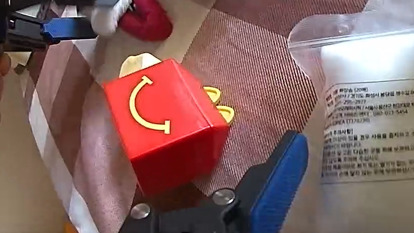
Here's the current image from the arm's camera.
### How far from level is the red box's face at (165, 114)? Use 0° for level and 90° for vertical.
46°

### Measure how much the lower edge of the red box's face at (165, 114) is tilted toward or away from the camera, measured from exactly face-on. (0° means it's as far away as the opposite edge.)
Toward by 38°

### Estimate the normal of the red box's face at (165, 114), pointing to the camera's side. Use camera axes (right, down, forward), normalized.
(0.01, -0.61, -0.79)

